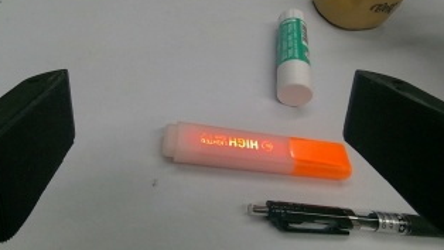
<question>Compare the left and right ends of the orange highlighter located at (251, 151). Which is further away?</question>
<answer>The right end</answer>
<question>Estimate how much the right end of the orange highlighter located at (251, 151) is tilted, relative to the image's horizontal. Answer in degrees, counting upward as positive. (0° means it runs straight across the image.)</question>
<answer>-7</answer>
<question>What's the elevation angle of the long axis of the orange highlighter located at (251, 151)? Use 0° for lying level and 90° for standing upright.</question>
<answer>1 deg</answer>
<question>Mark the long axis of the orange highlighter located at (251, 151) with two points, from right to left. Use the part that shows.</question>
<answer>(351, 163) and (162, 140)</answer>
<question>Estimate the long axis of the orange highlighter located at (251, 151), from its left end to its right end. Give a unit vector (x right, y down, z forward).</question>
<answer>(0.96, 0.12, 0.25)</answer>
